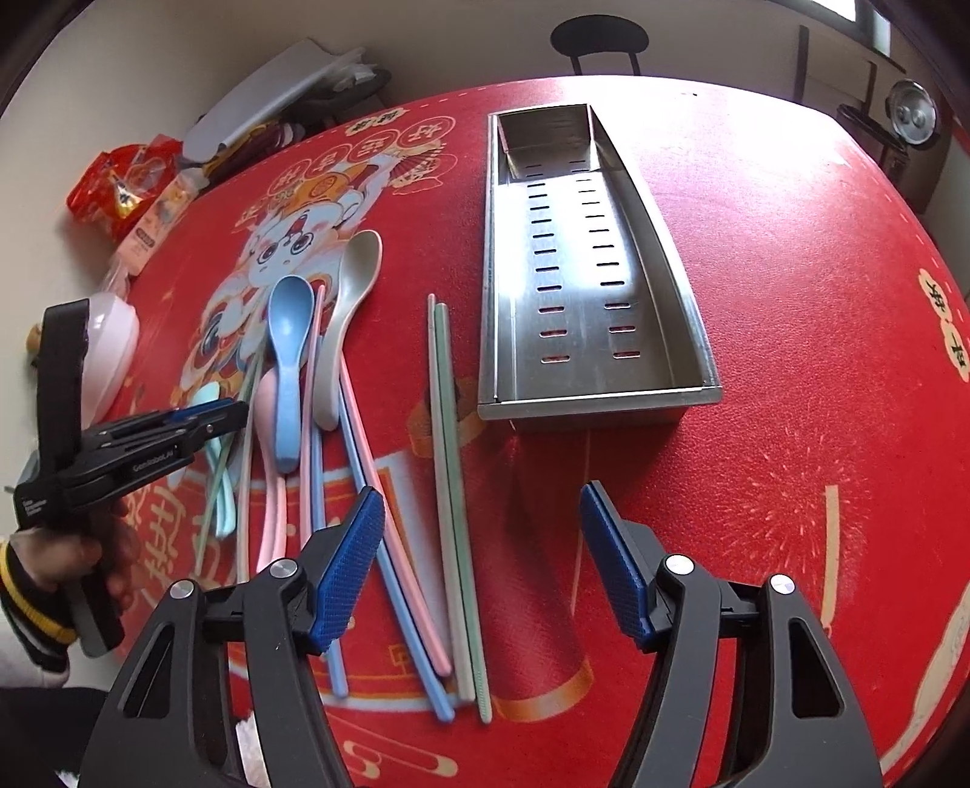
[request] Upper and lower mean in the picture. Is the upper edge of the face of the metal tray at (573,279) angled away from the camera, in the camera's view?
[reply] yes
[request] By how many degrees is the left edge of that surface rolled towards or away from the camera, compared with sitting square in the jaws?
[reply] 15° away
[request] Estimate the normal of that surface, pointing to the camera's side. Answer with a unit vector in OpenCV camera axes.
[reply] x=-0.23, y=-0.42, z=-0.88
